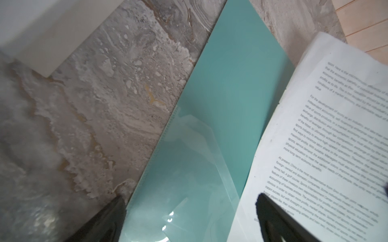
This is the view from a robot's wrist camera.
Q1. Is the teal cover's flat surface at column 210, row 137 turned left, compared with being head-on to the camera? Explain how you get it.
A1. Normal (right, down, forward): [0.48, -0.02, -0.88]
Result: No

